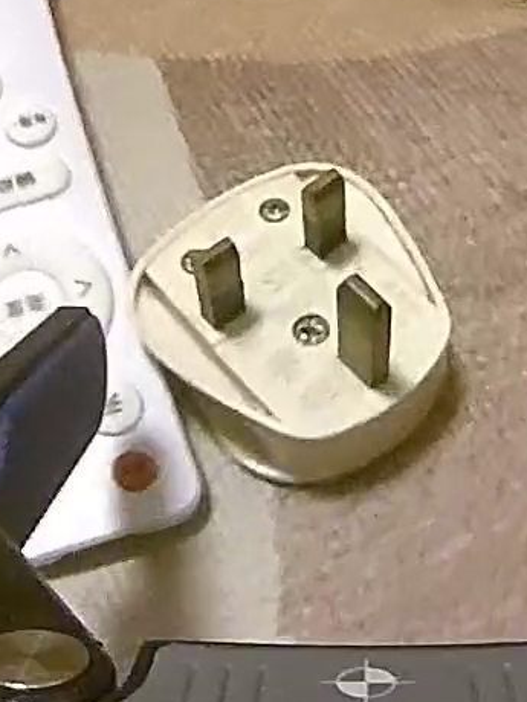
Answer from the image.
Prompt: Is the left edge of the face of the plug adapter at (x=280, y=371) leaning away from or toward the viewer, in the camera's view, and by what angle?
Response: 5° away.

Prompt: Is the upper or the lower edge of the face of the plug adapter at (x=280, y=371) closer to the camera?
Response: Lower.

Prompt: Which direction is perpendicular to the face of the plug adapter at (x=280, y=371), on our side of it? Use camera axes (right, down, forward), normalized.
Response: x=-0.08, y=-0.50, z=-0.86

